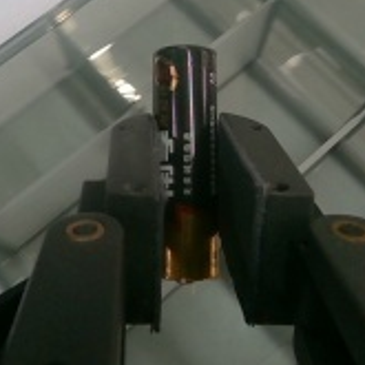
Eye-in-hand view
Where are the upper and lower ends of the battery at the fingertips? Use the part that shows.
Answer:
(186,46) and (193,282)
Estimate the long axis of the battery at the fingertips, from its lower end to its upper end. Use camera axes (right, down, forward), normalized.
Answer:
(-0.02, -1.00, 0.03)
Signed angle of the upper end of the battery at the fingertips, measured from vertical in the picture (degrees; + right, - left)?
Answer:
-2
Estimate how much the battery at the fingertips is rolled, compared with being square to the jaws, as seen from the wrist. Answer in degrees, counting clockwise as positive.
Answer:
-1
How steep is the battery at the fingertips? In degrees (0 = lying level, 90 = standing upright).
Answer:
12°
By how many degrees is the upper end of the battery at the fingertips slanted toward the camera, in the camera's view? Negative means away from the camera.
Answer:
-4
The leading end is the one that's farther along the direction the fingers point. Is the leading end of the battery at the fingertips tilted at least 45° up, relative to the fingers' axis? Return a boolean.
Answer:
True
